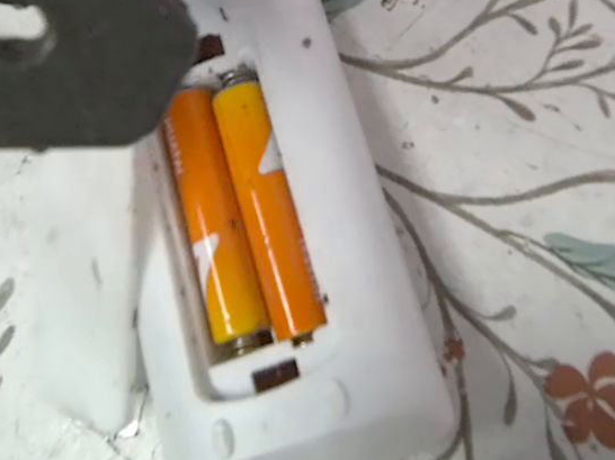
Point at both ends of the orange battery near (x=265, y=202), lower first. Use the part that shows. (x=299, y=337) and (x=232, y=72)
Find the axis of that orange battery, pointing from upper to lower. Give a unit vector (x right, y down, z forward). [0.28, 0.94, -0.20]
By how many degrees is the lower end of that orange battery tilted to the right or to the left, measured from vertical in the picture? 14 deg right
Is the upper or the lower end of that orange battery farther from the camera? Upper
